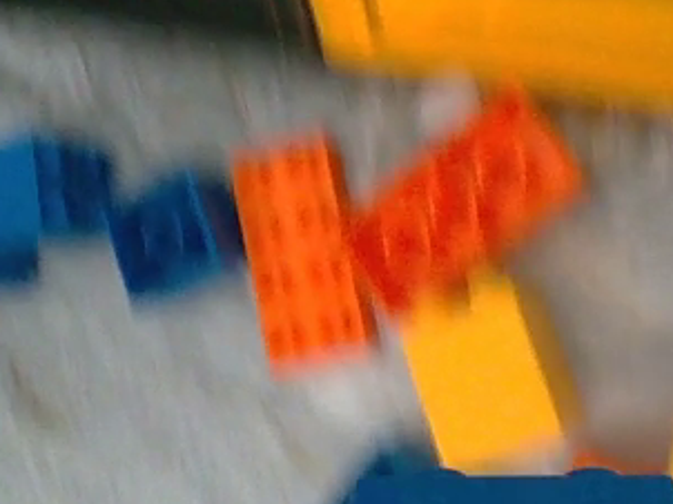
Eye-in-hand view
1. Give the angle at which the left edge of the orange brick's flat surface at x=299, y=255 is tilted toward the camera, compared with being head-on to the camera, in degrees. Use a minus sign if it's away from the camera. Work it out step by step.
Normal (right, down, forward): (-0.43, -0.03, -0.90)
Result: -28
